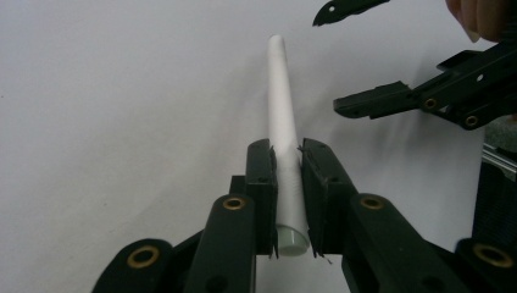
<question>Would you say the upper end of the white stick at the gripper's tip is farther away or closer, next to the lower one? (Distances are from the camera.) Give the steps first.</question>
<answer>Ends: upper (x=274, y=35); lower (x=294, y=255)
Axis, lower to upper (right, down, forward): [-0.01, -0.78, 0.63]
Result: farther away</answer>
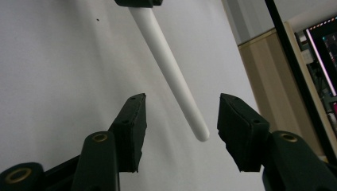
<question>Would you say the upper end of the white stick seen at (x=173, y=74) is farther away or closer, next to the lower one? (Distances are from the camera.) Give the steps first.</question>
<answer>Ends: upper (x=137, y=3); lower (x=205, y=140)
Axis, lower to upper (right, down, forward): [-0.44, -0.84, -0.32]
Result: closer</answer>
